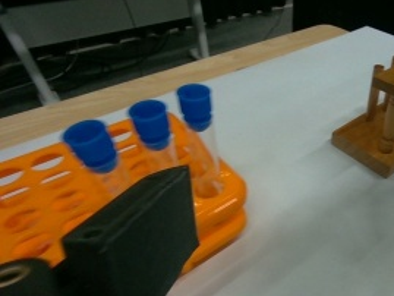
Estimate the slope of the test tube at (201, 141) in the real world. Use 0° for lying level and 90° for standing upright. 87 degrees
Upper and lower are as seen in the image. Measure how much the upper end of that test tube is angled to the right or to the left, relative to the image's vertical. 9 degrees left
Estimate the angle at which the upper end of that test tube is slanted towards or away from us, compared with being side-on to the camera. 40 degrees towards
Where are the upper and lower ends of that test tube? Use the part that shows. (192, 84) and (210, 196)
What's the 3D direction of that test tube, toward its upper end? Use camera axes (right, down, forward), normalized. (-0.12, -0.76, -0.64)
